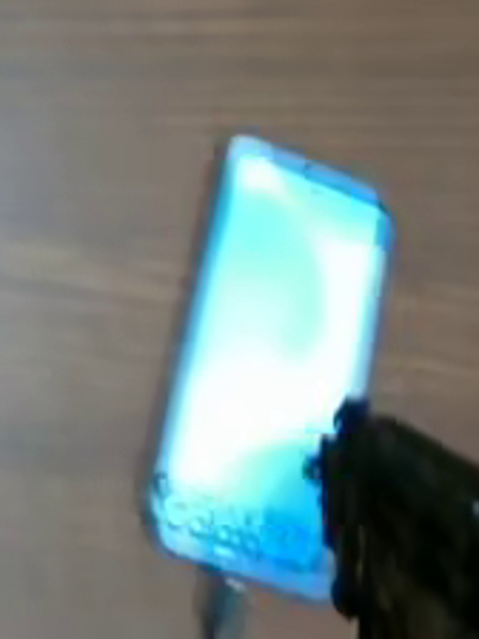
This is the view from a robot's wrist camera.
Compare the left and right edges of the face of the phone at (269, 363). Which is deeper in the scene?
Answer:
The right edge
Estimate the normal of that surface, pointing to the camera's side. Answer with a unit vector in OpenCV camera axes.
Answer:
(0.51, -0.08, -0.85)
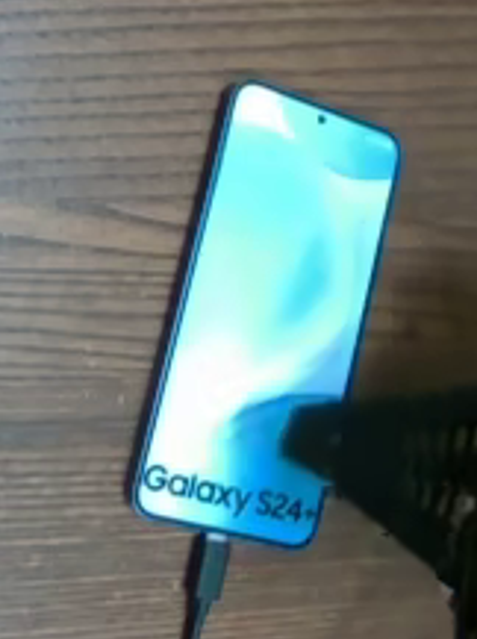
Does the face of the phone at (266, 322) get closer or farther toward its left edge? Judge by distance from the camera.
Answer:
Closer
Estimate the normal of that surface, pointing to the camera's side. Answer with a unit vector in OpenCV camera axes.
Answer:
(0.50, 0.05, -0.86)
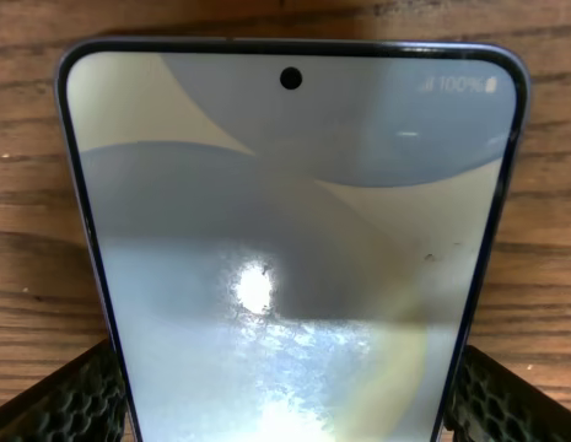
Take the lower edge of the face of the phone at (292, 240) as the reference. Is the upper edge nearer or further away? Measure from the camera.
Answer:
Nearer
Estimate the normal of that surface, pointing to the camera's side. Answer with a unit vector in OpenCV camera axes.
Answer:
(-0.01, 0.41, -0.91)
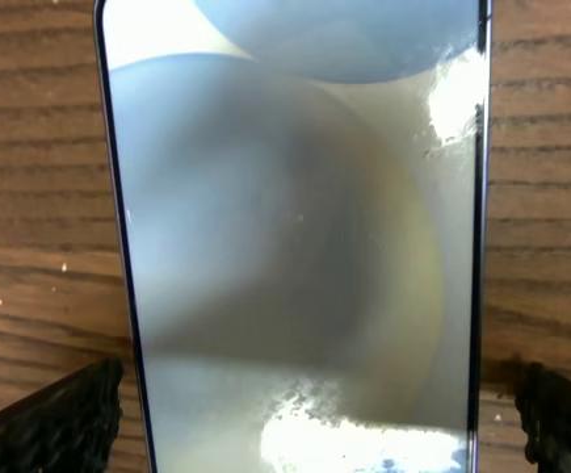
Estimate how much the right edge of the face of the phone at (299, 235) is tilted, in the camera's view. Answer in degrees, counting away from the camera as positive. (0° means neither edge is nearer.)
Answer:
-7
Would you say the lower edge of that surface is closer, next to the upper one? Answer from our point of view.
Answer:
No
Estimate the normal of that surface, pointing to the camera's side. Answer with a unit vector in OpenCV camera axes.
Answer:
(-0.15, 0.17, -0.97)
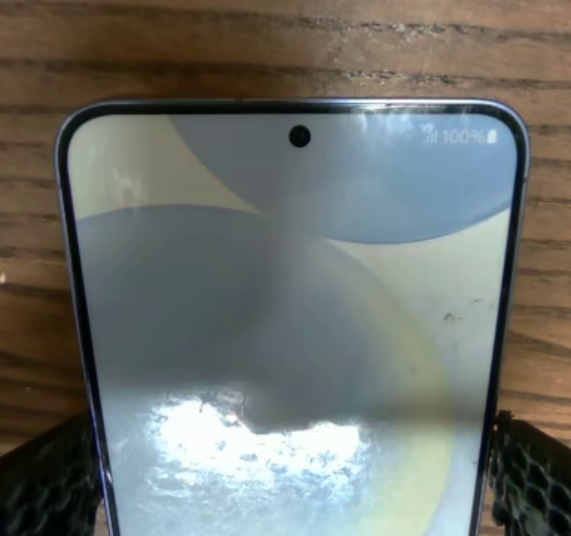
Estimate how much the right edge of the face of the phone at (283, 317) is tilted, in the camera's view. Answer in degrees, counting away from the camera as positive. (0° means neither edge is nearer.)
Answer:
2
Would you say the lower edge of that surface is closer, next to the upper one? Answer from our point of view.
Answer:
No
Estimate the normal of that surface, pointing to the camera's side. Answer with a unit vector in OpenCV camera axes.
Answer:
(0.03, 0.28, -0.96)
